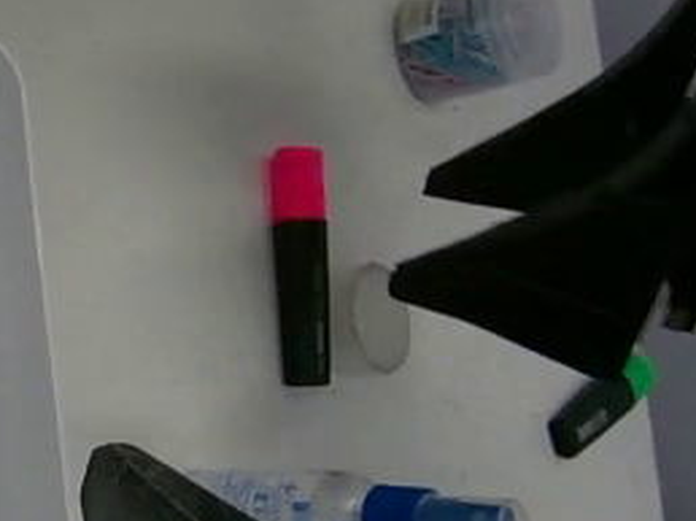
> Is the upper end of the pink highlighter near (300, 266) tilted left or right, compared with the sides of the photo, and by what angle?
3 degrees left
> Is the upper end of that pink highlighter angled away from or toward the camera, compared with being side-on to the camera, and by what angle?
7 degrees away
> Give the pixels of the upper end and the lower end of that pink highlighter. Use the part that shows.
(294, 146) and (305, 385)
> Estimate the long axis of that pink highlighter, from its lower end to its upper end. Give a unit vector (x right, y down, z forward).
(-0.06, -0.99, 0.13)
